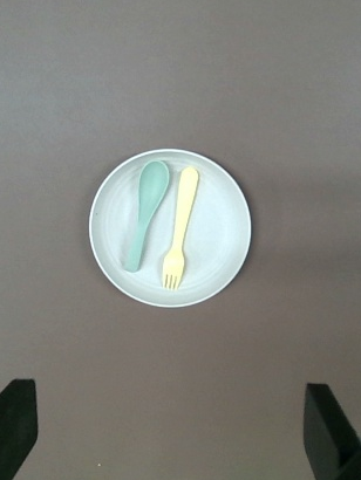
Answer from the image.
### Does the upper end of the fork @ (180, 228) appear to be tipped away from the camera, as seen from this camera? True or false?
False.

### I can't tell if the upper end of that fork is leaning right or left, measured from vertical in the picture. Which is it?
Right.

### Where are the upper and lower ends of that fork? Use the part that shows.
(191, 166) and (169, 289)

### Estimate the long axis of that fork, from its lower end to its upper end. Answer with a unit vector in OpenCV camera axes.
(0.17, -0.97, -0.20)

